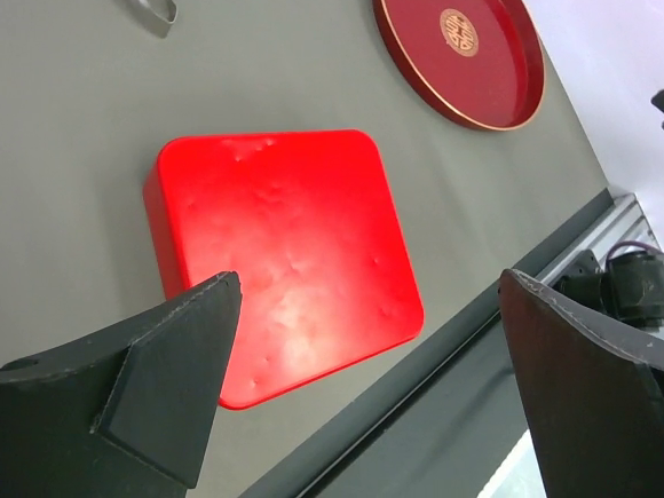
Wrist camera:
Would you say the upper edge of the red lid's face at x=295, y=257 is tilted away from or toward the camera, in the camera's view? away
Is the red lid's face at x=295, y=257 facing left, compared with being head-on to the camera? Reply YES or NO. NO
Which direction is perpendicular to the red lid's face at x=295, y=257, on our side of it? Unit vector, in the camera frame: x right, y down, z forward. x=0.49, y=-0.21, z=-0.85
